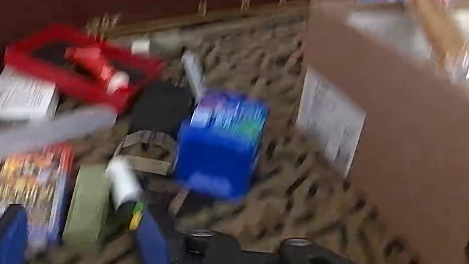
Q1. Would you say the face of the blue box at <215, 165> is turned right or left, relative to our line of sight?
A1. Left

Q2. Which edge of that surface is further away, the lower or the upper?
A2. The lower edge

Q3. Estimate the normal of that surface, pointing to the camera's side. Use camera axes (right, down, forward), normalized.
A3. (-0.18, 0.45, -0.88)

